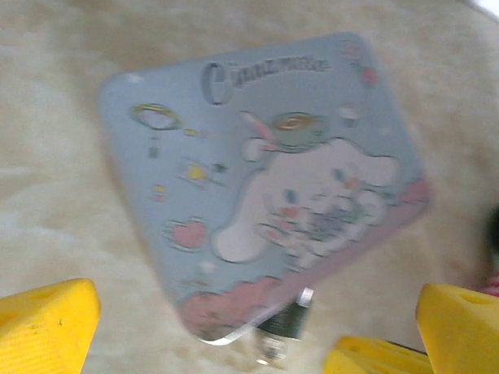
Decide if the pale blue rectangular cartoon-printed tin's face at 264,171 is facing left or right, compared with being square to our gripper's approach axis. Right.
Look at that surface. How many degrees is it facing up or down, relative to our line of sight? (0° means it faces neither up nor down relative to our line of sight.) Up by 12 degrees.
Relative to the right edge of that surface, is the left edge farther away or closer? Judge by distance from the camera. Closer.
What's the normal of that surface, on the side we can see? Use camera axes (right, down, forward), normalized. (0.37, -0.15, -0.92)
